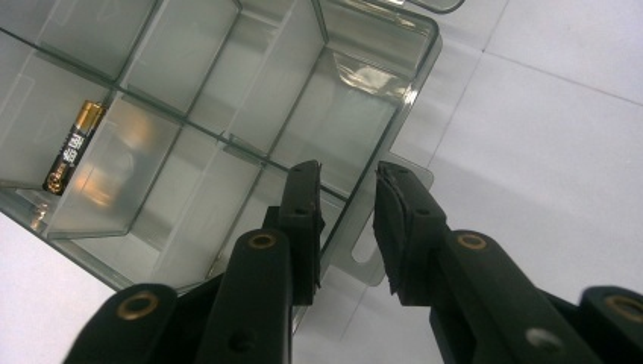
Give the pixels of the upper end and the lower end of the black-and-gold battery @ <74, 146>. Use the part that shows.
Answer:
<97, 102> and <50, 192>
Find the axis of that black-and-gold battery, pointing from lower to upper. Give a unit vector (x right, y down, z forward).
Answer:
x=0.42, y=-0.90, z=0.06
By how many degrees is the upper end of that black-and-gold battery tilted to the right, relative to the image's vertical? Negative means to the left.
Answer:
27
